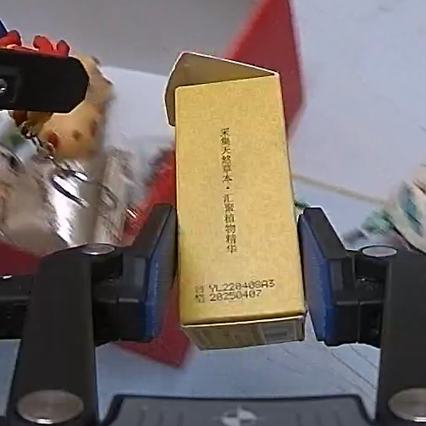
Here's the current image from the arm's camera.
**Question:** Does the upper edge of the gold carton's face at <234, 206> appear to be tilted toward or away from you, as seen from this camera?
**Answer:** away

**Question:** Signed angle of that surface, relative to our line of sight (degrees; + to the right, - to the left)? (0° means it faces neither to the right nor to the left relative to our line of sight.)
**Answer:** -7

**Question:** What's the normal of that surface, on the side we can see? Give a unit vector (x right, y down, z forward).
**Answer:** x=-0.14, y=-0.43, z=-0.89

